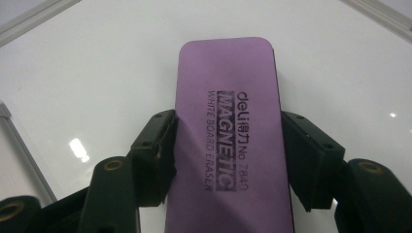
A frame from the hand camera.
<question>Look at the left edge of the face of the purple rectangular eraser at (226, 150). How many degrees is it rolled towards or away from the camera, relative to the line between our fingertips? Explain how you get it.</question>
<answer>Normal (right, down, forward): x=-0.11, y=-0.32, z=-0.94
Line between the fingertips: x=1.00, y=0.01, z=0.01
Result: away by 7°</answer>
